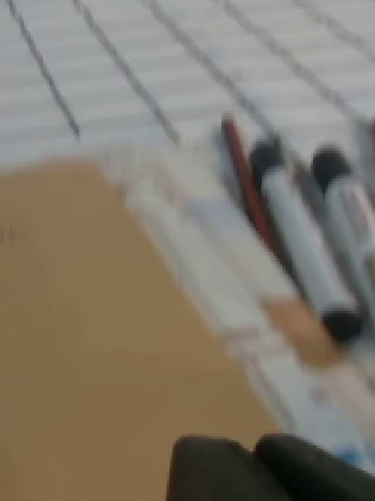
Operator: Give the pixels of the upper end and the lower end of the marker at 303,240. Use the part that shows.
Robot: 256,143 and 350,340
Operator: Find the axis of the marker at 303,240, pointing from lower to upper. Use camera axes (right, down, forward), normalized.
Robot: x=-0.15, y=-0.53, z=0.83
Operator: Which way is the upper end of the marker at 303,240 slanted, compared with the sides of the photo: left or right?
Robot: left
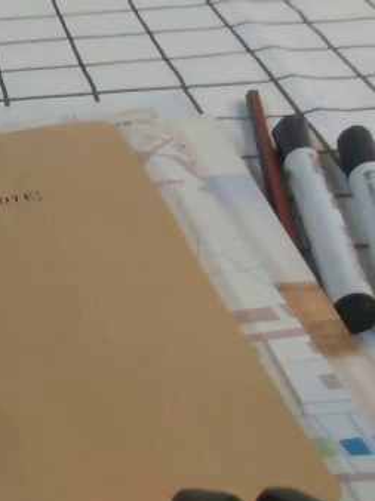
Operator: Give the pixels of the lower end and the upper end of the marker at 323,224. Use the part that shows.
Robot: 362,331 and 284,118
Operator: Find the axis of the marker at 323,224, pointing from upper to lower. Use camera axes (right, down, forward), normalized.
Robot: x=0.10, y=0.57, z=-0.82
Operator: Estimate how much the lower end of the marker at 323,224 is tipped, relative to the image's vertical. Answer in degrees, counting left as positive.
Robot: -20
